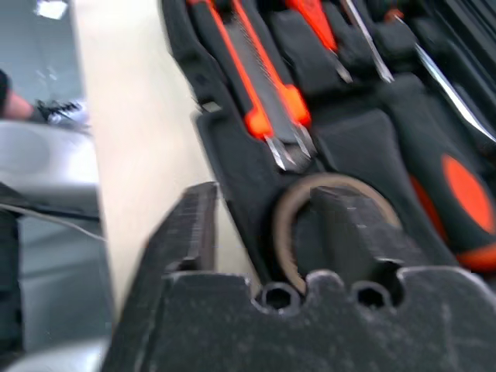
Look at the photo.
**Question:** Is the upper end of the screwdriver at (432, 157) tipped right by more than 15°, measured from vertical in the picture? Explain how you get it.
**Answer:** Ends: upper (380, 57); lower (492, 270)
Result: No.

